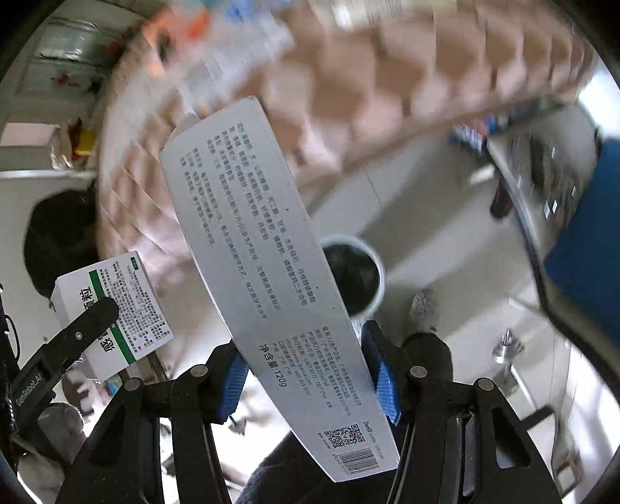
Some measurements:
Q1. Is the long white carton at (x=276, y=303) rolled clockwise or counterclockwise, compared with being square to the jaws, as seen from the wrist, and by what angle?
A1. 23° counterclockwise

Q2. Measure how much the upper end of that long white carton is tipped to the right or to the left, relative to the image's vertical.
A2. 25° to the left

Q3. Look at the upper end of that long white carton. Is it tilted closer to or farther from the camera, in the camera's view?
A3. closer to the camera

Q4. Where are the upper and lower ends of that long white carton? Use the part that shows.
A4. (x=201, y=113) and (x=372, y=480)

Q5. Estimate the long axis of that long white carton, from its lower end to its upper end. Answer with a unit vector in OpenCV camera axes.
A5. x=-0.38, y=-0.92, z=-0.10

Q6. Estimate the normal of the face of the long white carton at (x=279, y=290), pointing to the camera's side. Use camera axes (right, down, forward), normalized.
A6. x=-0.02, y=0.11, z=-0.99

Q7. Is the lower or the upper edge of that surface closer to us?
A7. the upper edge

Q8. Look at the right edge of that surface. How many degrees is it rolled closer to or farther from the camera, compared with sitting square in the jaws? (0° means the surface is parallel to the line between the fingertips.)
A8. 2° closer to the camera

